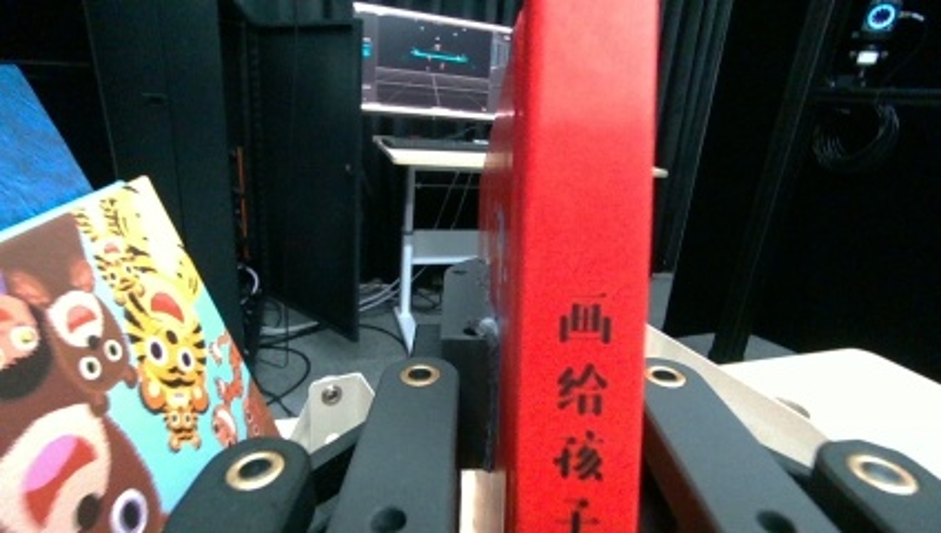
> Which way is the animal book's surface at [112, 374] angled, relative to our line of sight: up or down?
Up
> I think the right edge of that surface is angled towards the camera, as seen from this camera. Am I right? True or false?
False
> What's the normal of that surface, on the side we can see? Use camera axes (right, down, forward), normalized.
(0.95, -0.29, 0.09)
